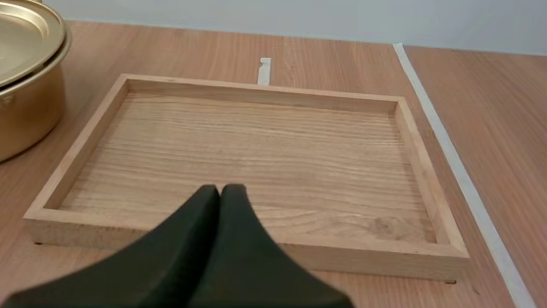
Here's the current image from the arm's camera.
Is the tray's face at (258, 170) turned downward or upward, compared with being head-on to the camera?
Upward.
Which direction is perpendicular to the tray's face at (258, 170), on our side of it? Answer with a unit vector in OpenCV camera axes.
[0.07, -0.70, -0.71]
